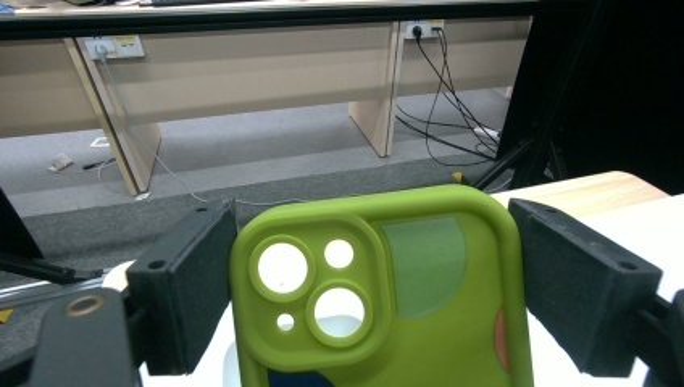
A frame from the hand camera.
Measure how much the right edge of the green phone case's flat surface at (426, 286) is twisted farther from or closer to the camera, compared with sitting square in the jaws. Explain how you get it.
Normal (right, down, forward): (0.01, 0.02, -1.00)
Line between the fingertips: (1.00, 0.00, 0.00)
Result: 0°.
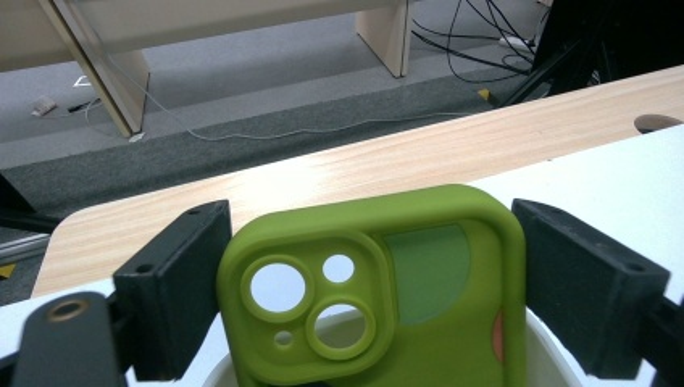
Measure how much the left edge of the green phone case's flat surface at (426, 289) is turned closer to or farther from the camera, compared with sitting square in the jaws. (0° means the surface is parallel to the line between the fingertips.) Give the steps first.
Normal (right, down, forward): (0.06, 0.14, -0.99)
Line between the fingertips: (1.00, 0.00, 0.00)
Result: Closer by 3°.
